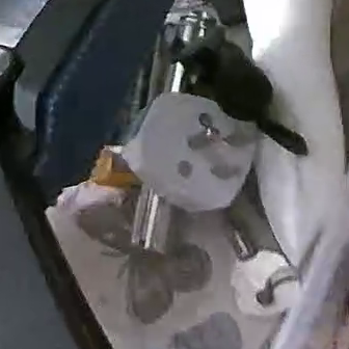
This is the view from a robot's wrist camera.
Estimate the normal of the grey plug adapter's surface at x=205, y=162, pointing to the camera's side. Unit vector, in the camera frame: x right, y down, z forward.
x=0.10, y=0.01, z=-1.00
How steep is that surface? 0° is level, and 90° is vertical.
32°
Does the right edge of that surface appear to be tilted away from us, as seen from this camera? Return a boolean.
true
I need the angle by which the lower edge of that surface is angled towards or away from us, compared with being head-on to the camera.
towards us by 1°
